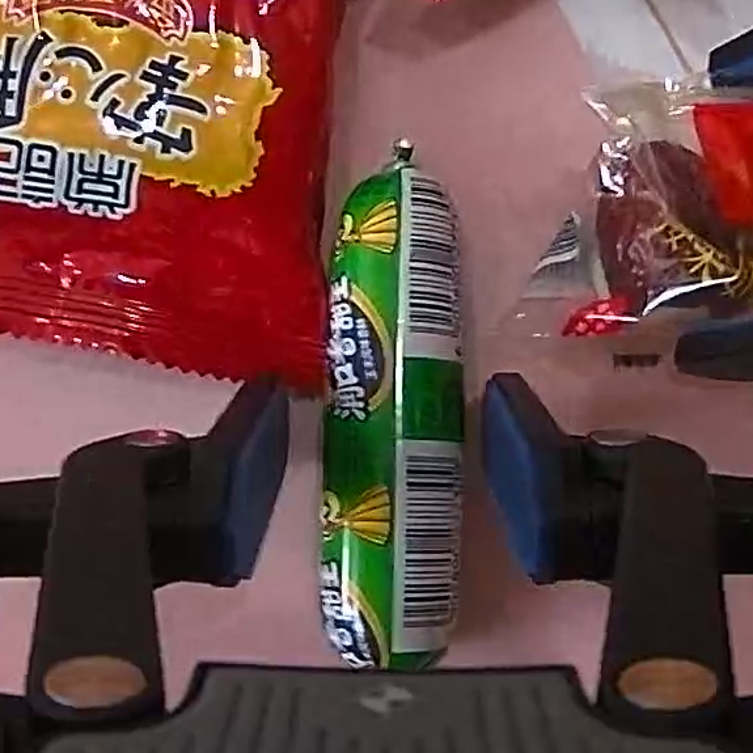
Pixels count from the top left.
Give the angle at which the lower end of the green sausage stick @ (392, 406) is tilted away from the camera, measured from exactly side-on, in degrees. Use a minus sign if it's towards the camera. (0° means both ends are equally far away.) -5
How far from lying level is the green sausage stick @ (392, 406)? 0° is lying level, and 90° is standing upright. 2 deg
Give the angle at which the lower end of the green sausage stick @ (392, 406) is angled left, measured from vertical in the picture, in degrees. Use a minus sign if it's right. 3
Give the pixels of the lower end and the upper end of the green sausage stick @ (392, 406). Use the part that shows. (378, 668) and (405, 143)
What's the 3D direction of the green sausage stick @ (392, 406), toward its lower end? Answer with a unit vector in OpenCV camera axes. x=-0.05, y=0.99, z=-0.11
